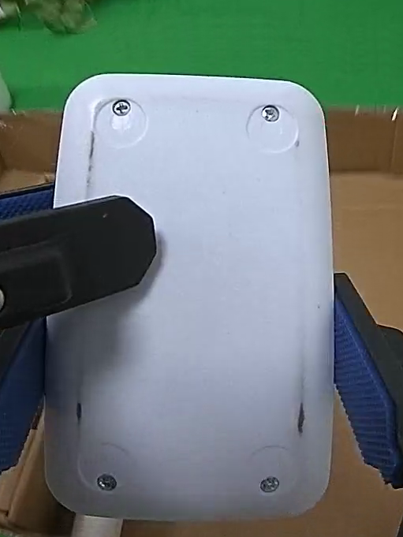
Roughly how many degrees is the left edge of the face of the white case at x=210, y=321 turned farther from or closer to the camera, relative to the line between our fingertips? 3 degrees closer to the camera
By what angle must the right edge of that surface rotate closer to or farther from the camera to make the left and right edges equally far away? turn it 6 degrees closer to the camera
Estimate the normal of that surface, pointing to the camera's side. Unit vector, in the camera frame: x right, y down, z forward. (0.08, -0.09, -0.99)
